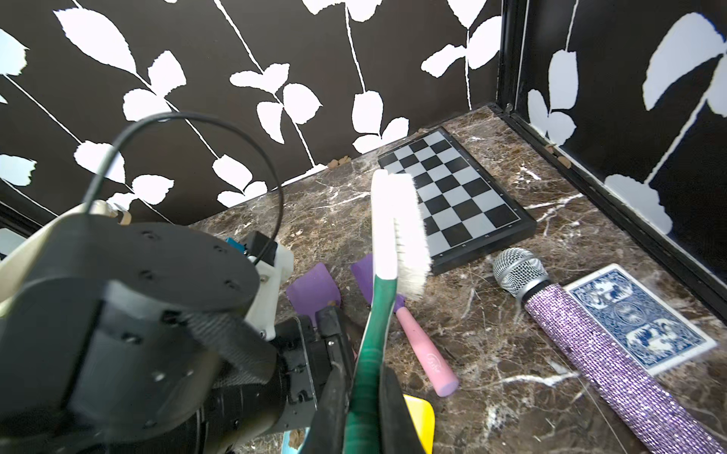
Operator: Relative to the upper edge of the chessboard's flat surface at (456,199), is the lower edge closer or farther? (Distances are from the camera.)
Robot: Closer.
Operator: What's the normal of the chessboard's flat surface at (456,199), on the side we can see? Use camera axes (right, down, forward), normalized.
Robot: [-0.31, -0.63, -0.71]
